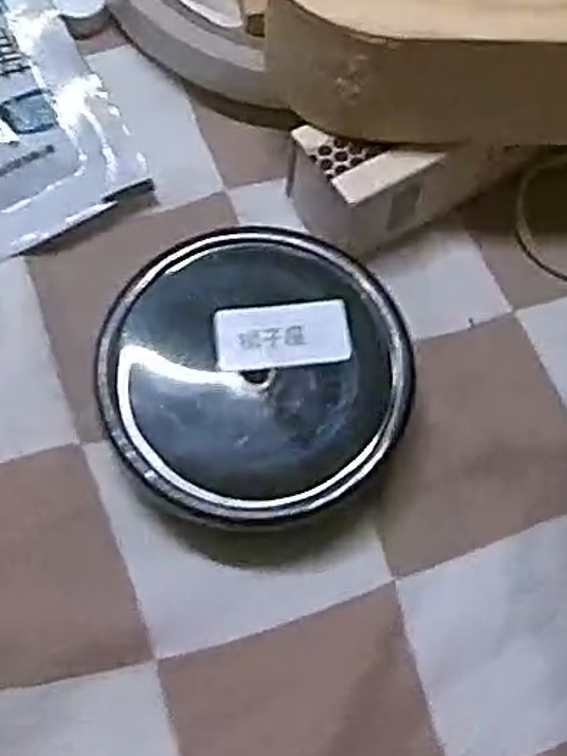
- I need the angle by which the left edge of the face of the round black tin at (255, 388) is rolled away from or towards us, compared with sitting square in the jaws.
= 0°
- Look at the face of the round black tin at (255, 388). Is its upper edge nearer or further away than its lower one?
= Further away
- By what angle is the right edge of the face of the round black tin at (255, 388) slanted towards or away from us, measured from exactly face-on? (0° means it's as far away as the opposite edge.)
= Away from us by 3°
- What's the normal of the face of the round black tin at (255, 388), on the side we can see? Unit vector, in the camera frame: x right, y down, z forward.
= [0.08, -0.27, -0.96]
